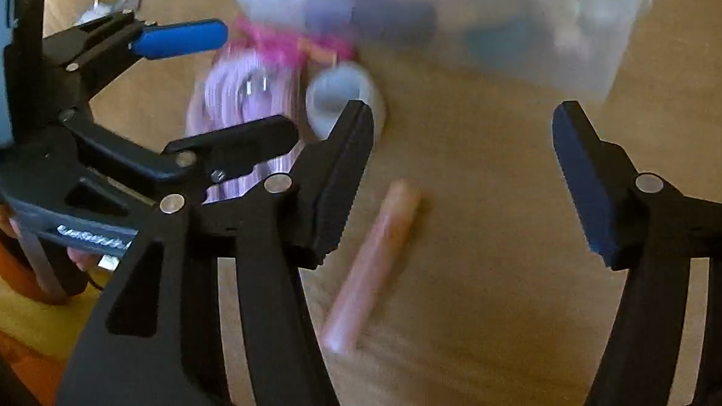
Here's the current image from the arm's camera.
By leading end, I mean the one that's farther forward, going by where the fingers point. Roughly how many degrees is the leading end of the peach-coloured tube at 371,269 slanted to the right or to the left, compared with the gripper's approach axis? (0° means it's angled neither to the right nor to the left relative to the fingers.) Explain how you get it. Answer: Ends: upper 412,183; lower 330,351
Axis, lower to upper (right, down, forward): [0.45, -0.88, 0.17]
Fingers: [0.22, -0.68, 0.70]
Result: Right by 23 deg
